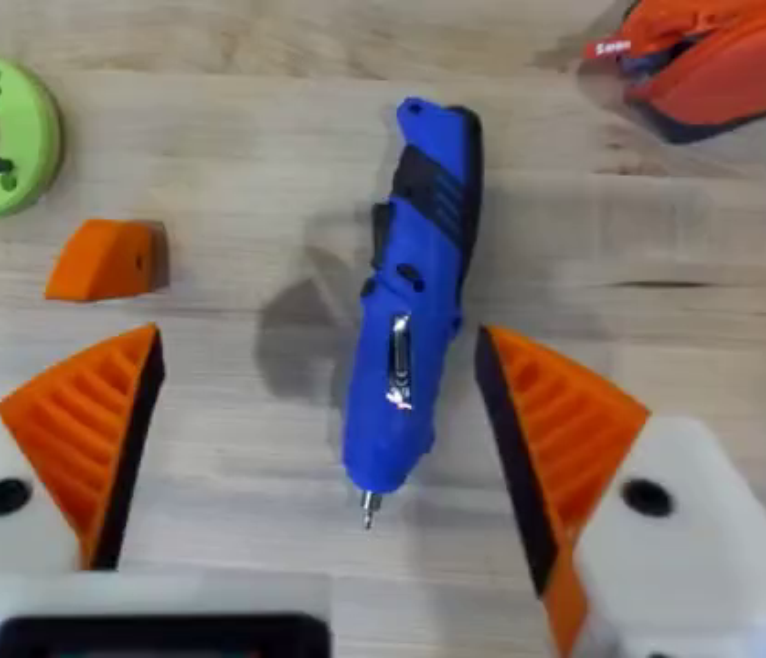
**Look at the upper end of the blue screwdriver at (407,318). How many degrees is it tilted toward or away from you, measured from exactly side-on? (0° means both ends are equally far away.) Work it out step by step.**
Ends: upper (451,104); lower (364,528)
Axis, lower to upper (right, down, forward): (0.20, -0.98, -0.04)
Result: 1° toward me

